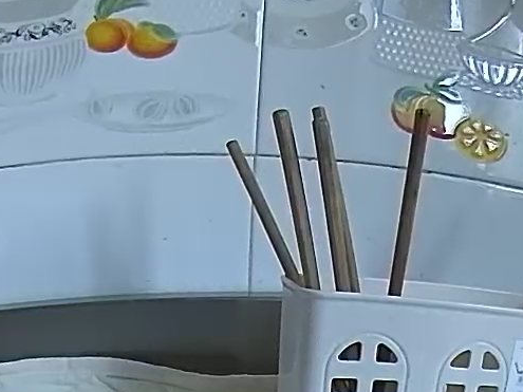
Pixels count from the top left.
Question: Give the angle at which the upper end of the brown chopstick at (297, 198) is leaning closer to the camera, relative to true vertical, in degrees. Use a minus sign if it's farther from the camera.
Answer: 25

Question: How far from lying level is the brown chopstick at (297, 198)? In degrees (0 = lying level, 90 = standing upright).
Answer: 63 degrees

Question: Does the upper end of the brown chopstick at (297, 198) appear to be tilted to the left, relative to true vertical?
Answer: Yep

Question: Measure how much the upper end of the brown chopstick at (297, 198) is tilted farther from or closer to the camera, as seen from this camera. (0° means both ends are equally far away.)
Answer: 25 degrees closer to the camera

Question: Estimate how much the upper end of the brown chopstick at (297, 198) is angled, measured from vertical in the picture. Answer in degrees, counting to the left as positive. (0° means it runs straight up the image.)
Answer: 10

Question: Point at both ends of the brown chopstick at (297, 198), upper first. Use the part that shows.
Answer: (281, 109) and (313, 289)

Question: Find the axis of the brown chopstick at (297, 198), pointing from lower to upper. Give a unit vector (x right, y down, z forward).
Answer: [-0.19, -0.90, -0.40]

